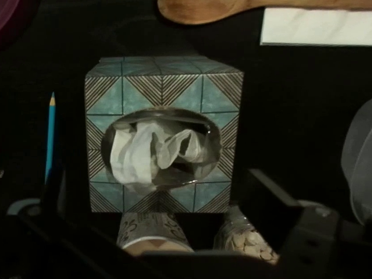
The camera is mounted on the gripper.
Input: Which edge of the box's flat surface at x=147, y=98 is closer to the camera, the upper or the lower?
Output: Upper.
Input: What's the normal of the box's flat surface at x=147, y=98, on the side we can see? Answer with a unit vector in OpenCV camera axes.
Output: x=0.17, y=0.34, z=-0.93
